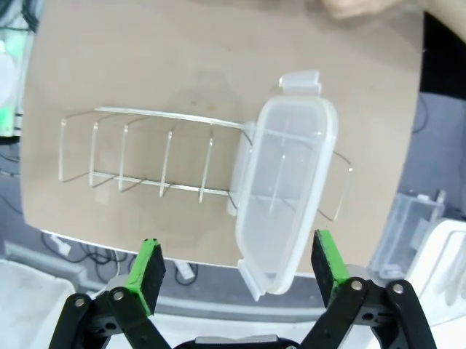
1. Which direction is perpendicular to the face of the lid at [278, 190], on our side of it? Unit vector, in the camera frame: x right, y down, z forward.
[-0.95, -0.09, -0.31]
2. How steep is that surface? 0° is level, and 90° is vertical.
79 degrees
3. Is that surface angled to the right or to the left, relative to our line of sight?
left
